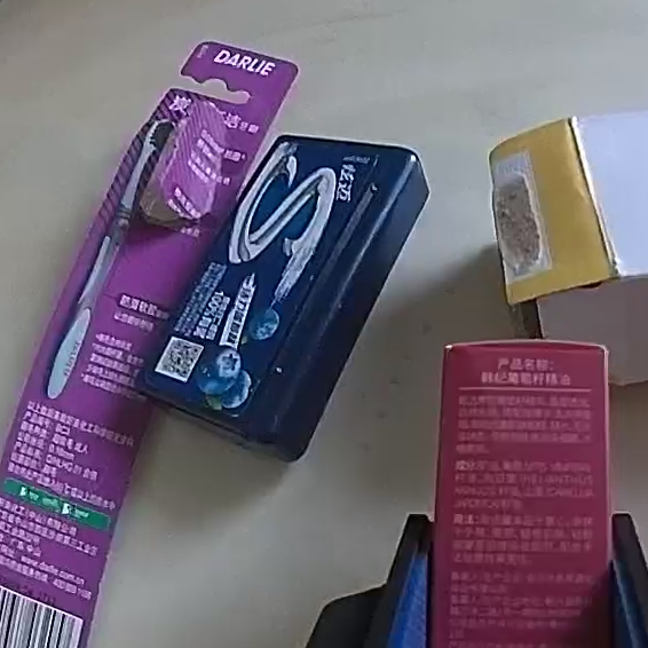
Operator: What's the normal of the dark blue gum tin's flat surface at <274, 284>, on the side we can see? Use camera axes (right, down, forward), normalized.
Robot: [-0.35, -0.47, -0.81]
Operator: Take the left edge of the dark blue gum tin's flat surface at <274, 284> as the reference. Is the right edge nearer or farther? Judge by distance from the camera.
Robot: Nearer.
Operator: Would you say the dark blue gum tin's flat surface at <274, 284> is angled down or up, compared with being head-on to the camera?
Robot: Up.
